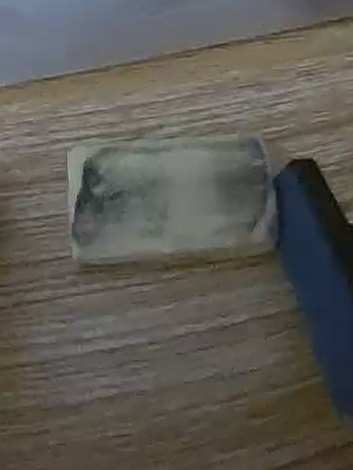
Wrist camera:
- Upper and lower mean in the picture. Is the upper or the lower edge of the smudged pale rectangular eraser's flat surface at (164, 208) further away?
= upper
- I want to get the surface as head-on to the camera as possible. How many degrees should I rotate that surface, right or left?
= turn it left by 2 degrees
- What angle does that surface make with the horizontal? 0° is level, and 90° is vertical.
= 9 degrees
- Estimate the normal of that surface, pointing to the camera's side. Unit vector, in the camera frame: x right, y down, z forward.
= (0.05, -0.16, -0.99)
